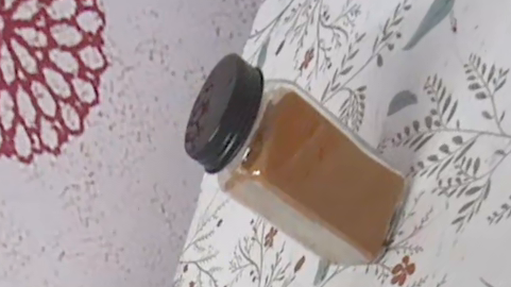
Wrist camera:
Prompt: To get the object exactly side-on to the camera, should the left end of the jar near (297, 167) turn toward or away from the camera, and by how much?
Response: turn it away from the camera by 24 degrees

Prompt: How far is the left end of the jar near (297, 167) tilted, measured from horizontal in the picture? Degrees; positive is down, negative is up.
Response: -37

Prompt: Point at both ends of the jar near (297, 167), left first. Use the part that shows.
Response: (199, 92) and (391, 238)

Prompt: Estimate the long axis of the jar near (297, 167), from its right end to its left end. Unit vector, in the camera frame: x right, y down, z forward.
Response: (-0.80, -0.49, -0.35)

